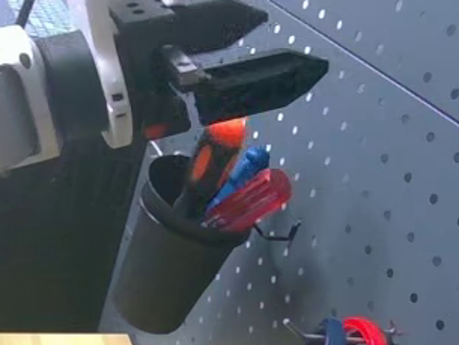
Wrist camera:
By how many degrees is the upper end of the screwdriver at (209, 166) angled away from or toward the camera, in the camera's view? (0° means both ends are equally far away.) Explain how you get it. Ends: upper (236, 113); lower (184, 217)
Axis, lower to upper (right, down, forward): [0.40, -0.69, -0.60]
Result: Toward the camera by 38 deg
